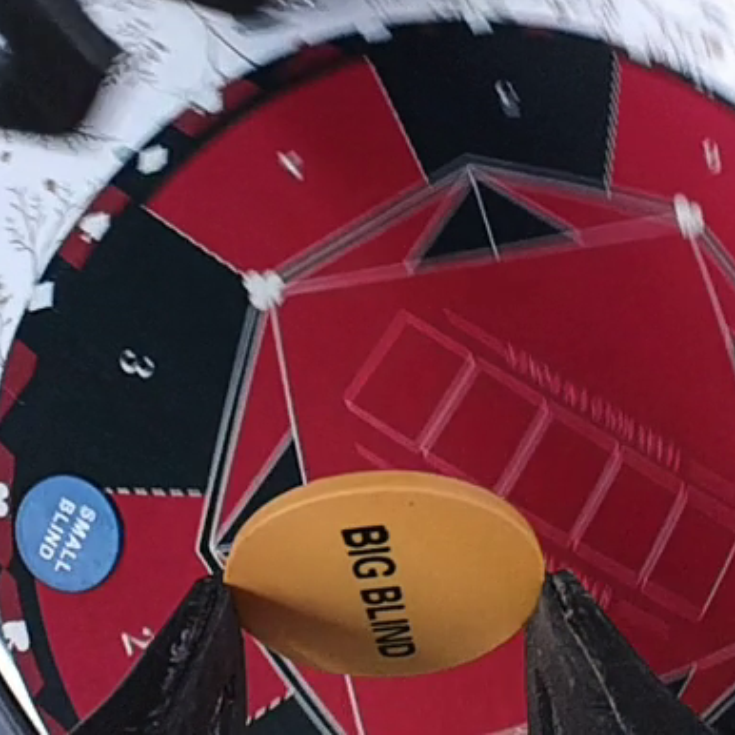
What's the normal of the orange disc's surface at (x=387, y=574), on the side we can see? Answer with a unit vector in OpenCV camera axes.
x=-0.02, y=0.51, z=-0.86
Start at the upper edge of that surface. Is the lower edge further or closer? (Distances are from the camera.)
further
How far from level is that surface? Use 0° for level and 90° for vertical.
44°
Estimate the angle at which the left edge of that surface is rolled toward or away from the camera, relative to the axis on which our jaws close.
0°
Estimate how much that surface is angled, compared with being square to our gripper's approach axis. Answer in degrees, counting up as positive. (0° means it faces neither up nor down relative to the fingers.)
3
